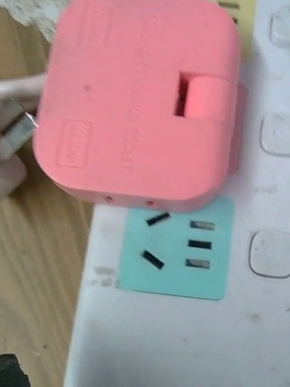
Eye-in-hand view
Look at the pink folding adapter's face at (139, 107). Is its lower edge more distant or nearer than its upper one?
Nearer

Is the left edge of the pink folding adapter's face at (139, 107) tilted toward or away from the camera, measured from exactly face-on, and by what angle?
Away from the camera by 8°

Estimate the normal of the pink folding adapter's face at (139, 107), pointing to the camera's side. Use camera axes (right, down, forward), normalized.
(-0.12, -0.27, -0.95)

